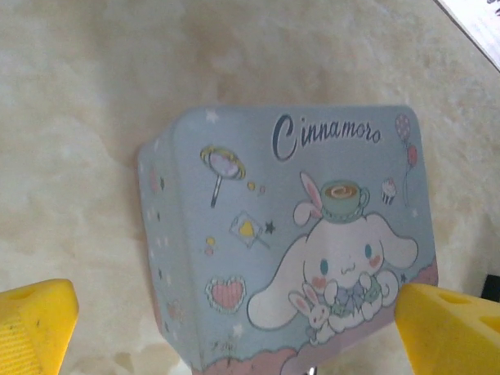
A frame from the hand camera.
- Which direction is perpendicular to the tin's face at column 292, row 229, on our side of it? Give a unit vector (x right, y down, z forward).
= x=0.54, y=-0.03, z=-0.84
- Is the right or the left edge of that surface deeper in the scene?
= Right
